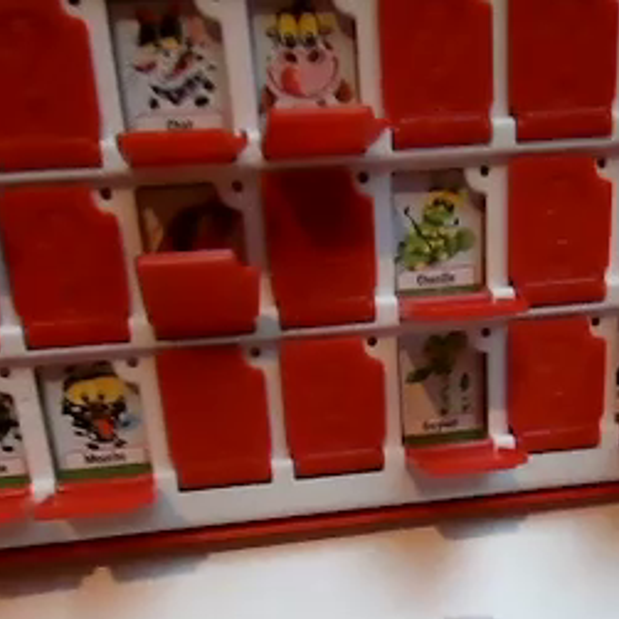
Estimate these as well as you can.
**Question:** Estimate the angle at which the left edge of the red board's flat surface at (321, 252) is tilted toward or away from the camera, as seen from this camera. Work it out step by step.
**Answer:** Normal (right, down, forward): [0.12, 0.03, -0.99]
Result: toward the camera by 8°

